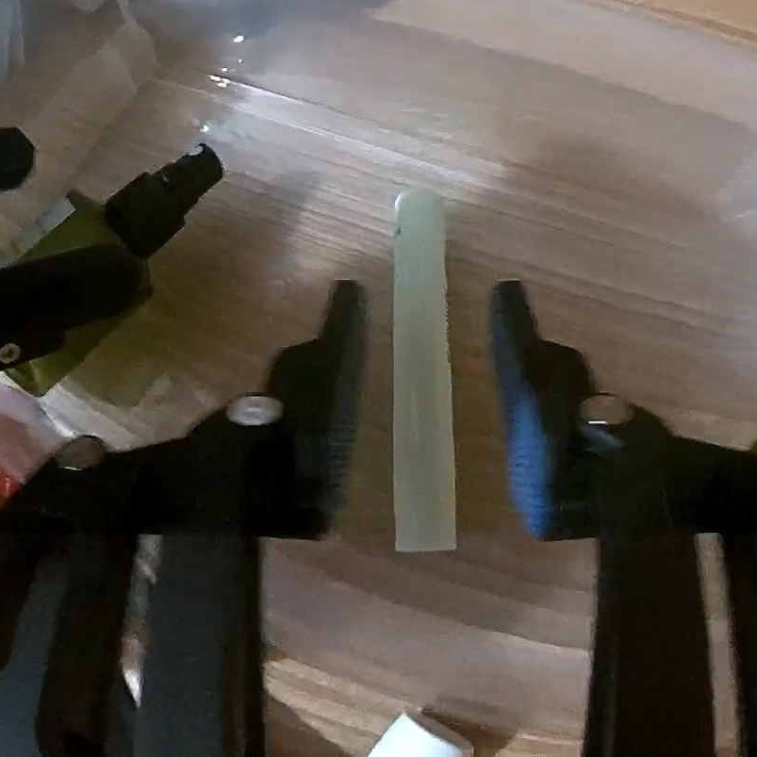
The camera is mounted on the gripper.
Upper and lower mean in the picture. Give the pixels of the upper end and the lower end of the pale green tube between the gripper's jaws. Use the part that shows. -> (420, 187) and (423, 552)
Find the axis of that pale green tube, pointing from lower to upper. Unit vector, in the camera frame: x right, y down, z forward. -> (0.03, -0.97, 0.26)
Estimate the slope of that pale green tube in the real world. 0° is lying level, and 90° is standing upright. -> 0 degrees
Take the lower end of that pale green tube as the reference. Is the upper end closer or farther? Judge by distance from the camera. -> Farther
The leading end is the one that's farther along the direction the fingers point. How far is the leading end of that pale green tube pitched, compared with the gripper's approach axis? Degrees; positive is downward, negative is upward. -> -38
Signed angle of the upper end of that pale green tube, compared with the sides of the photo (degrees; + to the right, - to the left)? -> 0
